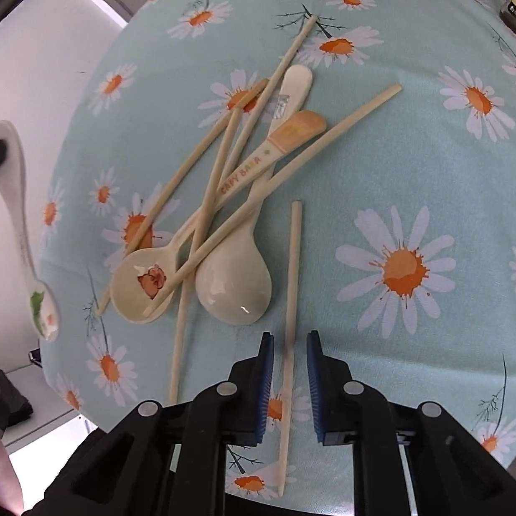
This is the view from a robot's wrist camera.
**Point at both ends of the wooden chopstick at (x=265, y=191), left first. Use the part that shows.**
(x=145, y=316) and (x=401, y=86)

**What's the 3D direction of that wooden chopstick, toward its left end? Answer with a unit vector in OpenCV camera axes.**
(-0.72, 0.69, 0.06)

